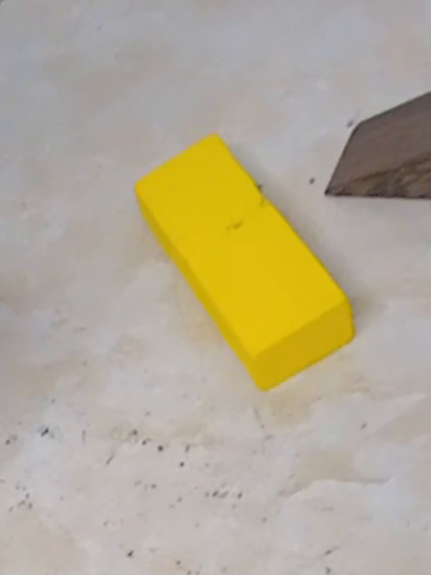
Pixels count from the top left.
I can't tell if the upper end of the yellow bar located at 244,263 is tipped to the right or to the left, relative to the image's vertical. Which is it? left
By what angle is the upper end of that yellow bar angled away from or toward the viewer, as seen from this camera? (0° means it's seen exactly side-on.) away by 46 deg
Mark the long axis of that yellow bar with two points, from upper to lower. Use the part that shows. 167,151 and 317,371
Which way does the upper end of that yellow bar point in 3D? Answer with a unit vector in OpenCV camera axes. [-0.42, -0.56, 0.71]
